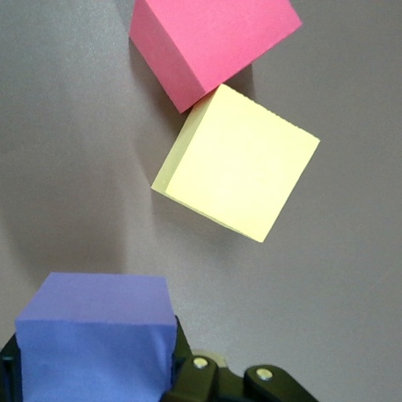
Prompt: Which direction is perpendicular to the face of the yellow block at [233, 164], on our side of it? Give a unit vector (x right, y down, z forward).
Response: x=0.25, y=0.08, z=-0.97

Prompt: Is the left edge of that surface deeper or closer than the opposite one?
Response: closer

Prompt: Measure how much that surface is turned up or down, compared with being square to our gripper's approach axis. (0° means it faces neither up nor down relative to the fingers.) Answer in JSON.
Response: {"direction": "down", "degrees": 2}

